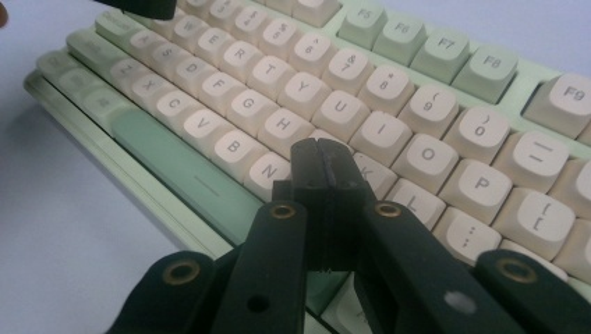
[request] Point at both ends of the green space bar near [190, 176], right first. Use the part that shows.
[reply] [252, 230] and [119, 116]
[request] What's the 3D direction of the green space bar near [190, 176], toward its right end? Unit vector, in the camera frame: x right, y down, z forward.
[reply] [0.76, 0.53, -0.37]
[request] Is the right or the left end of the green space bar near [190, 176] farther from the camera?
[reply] Left.
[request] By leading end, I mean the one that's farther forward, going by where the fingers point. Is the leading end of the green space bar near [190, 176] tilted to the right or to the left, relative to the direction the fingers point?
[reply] Left.
